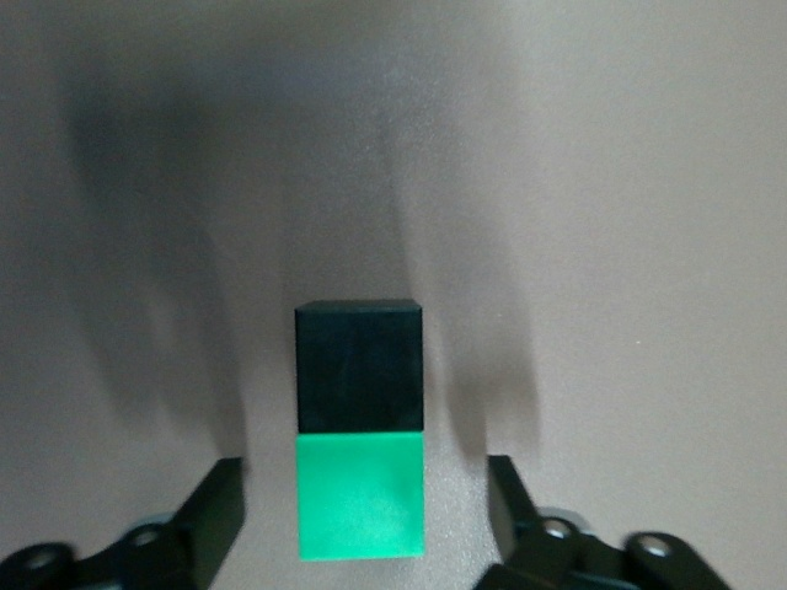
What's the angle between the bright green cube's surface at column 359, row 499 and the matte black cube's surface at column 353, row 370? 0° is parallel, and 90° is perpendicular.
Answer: 1°.
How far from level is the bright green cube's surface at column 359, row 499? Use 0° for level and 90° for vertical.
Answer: 2°.
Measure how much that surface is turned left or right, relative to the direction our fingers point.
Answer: 2° right.
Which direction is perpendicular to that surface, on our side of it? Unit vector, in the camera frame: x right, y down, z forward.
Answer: (0.03, 0.05, -1.00)
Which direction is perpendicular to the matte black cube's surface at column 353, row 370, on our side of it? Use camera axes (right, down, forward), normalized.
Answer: (0.02, 0.03, -1.00)
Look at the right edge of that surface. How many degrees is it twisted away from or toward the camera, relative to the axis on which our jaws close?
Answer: 1° away.
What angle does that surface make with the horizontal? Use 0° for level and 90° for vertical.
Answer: 1°.
